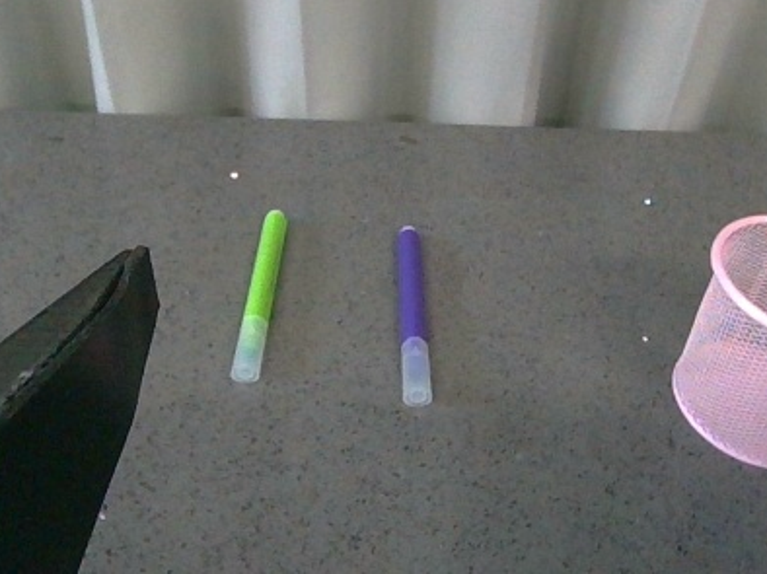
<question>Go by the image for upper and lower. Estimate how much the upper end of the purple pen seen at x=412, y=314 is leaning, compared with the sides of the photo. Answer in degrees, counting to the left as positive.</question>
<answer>4</answer>
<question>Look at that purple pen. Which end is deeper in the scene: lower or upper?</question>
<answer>Upper</answer>
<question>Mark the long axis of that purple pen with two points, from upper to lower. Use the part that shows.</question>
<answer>x=407, y=226 and x=418, y=405</answer>
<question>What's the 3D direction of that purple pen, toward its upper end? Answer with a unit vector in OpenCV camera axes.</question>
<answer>[-0.02, -0.70, 0.72]</answer>
